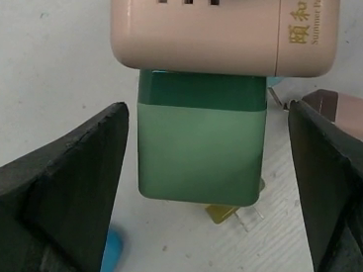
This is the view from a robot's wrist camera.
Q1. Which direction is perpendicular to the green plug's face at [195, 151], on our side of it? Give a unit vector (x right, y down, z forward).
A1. [-0.16, 0.36, -0.92]

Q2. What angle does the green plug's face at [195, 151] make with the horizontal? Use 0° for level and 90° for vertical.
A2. 26 degrees

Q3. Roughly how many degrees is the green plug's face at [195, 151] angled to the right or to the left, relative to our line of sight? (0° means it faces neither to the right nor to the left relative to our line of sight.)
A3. 8 degrees left

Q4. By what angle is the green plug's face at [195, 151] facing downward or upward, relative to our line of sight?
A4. 24 degrees down

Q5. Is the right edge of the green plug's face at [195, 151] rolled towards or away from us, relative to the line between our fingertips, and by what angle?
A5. 3 degrees towards

